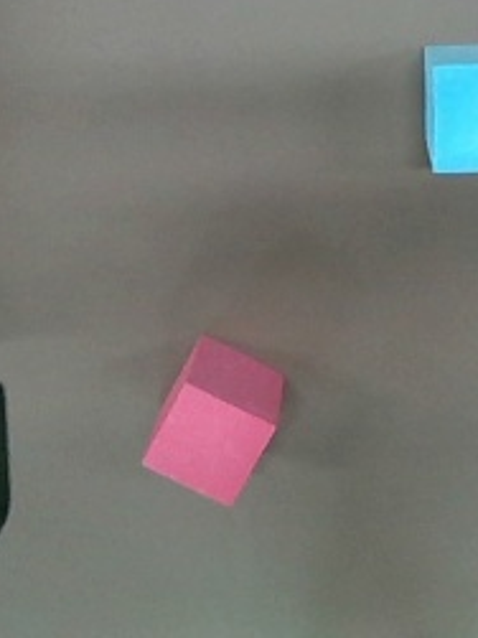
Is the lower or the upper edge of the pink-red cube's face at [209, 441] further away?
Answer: the lower edge
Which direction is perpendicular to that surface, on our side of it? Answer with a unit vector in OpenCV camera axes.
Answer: (-0.11, 0.42, -0.90)
